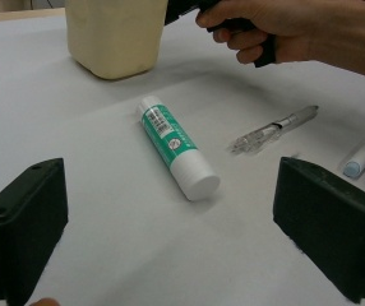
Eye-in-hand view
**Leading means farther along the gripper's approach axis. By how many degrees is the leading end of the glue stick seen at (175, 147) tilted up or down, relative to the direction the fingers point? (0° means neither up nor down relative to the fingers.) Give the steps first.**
Ends: upper (144, 98); lower (207, 196)
Axis, lower to upper (right, down, forward): x=-0.45, y=-0.68, z=0.58
Fingers: x=-0.11, y=-0.30, z=0.95
Result: 30 degrees up

